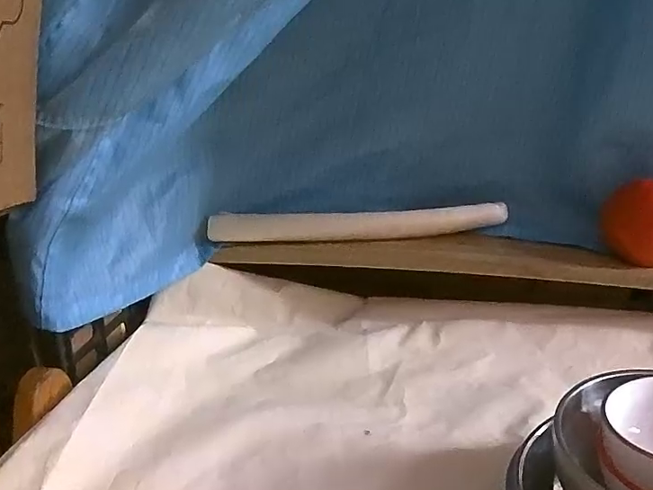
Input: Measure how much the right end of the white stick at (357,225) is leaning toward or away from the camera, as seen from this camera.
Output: away from the camera by 5°
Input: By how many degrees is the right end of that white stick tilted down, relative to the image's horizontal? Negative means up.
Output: -3
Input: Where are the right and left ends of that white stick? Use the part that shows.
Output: (507,221) and (208,236)
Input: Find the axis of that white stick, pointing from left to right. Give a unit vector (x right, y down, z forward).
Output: [1.00, -0.05, 0.03]
